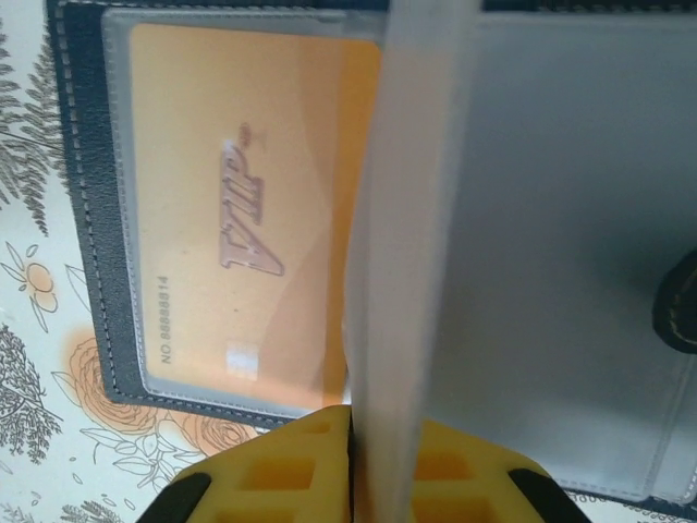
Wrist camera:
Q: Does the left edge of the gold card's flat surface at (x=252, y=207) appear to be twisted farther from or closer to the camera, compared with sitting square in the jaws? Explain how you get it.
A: Normal (right, down, forward): [-0.20, 0.27, -0.94]
Line between the fingertips: [1.00, -0.02, -0.01]
Result: farther from the camera
